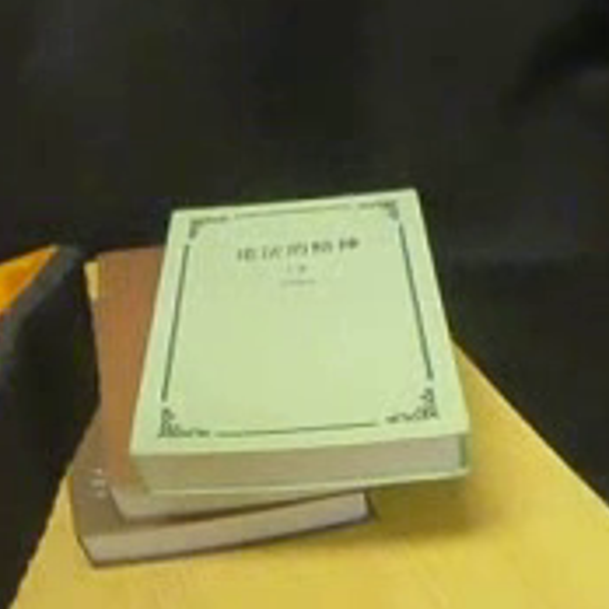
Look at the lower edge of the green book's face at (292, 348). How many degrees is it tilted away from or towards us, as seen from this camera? 42 degrees towards
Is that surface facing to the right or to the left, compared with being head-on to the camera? left
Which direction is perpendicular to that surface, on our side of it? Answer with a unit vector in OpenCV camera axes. (-0.23, -0.68, -0.70)
